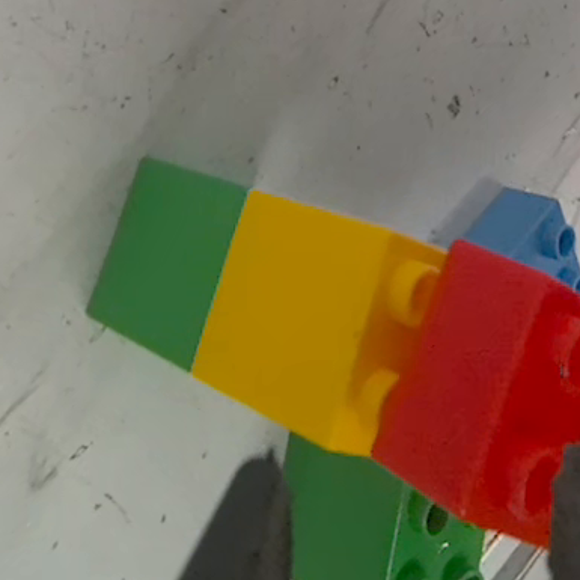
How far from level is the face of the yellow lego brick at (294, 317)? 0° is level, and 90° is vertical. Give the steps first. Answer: Normal (right, down, forward): (-0.71, -0.18, -0.68)
Up: (0.63, 0.23, -0.74)
Result: 90°
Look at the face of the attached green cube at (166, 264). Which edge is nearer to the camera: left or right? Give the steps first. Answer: Normal (right, down, forward): (-0.73, -0.19, -0.65)
Result: Right
